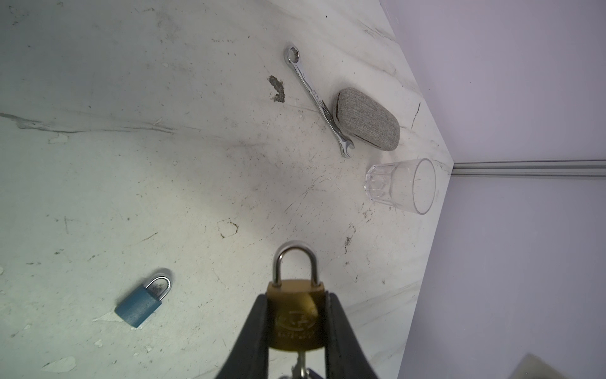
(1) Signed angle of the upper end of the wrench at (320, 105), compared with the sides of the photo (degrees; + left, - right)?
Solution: 32
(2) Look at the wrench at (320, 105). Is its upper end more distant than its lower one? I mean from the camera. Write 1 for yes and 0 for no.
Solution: 0
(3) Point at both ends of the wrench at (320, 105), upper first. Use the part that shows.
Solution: (285, 48) and (352, 155)
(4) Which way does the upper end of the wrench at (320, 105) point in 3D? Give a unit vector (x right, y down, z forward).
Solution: x=-0.58, y=-0.62, z=-0.52
